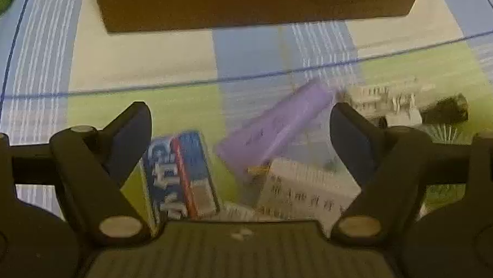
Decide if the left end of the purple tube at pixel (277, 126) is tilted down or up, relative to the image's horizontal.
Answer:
Down
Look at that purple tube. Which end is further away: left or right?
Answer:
Right
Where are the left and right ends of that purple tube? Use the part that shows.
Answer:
(225, 165) and (328, 85)
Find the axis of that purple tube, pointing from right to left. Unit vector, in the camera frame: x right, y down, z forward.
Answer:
[-0.79, 0.60, -0.10]
